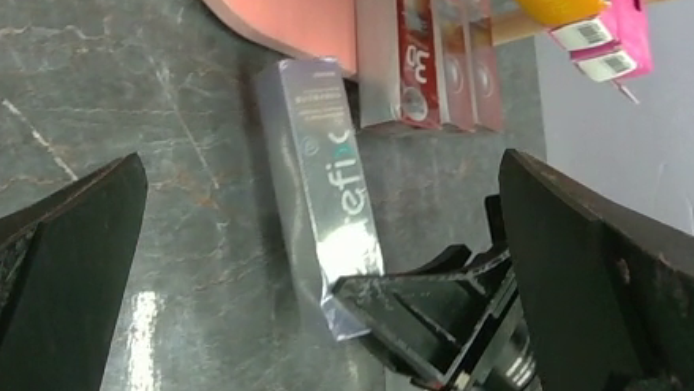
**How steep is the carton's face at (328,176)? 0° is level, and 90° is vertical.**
17 deg

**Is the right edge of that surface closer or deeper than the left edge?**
deeper

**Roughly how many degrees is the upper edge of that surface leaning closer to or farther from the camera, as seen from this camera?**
7 deg farther from the camera

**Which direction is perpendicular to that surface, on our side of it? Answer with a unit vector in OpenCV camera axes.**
(0.58, -0.08, -0.81)

